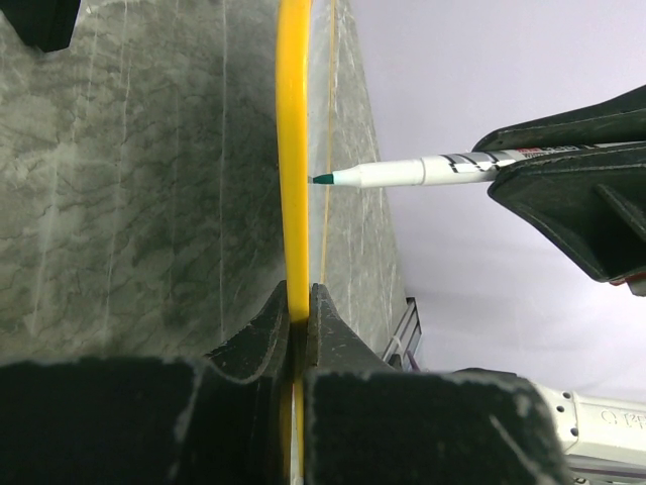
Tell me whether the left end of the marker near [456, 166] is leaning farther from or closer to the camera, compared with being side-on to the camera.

closer

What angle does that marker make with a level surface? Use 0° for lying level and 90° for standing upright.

62 degrees

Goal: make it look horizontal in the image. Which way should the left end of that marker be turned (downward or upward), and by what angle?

turn it up by 8 degrees

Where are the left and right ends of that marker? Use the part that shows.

[313, 187] and [641, 139]

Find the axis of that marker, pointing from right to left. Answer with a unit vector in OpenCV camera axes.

(-0.98, 0.16, -0.08)

